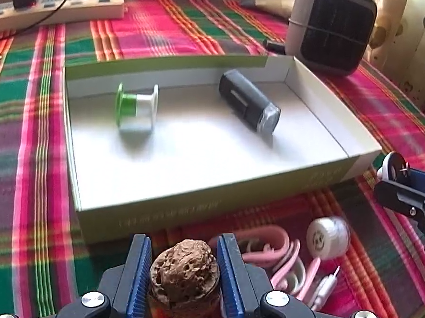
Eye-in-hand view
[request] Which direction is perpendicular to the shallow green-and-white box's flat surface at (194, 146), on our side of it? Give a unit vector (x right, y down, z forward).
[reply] [0.22, -0.66, -0.72]
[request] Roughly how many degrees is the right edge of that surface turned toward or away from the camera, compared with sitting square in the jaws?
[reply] 7° away
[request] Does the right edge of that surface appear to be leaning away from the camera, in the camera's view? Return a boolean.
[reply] True
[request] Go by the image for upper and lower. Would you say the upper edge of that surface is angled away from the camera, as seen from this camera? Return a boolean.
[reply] True
